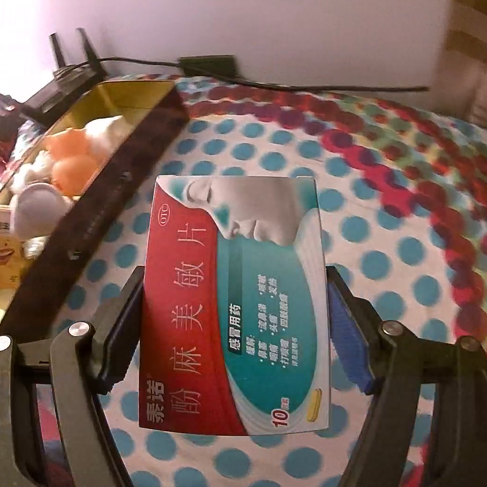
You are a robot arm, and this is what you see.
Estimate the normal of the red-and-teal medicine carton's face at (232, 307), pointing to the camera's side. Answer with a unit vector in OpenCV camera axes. x=0.05, y=-0.35, z=-0.94
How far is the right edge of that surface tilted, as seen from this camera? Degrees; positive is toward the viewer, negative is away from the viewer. -1
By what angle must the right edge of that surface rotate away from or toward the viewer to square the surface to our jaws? turn it toward the viewer by 1 degree
